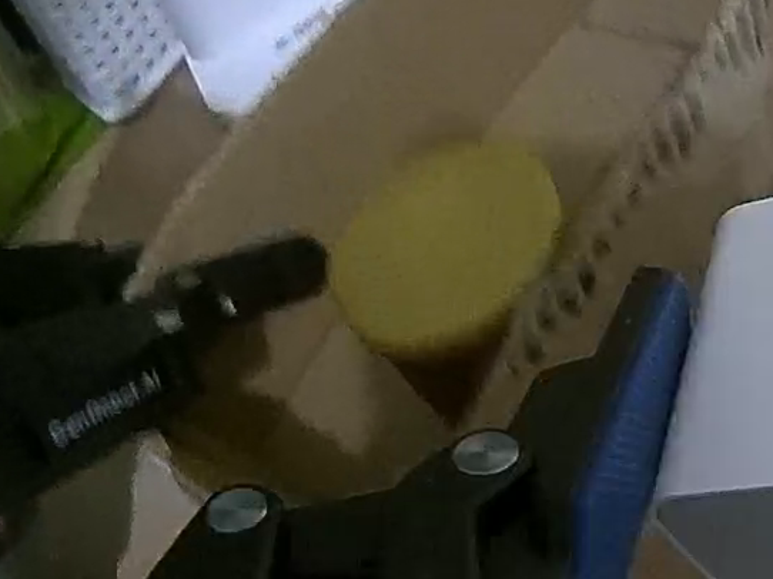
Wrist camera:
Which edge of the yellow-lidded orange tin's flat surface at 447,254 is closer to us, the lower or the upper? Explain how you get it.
Normal (right, down, forward): [-0.48, -0.57, -0.66]
Result: Lower.
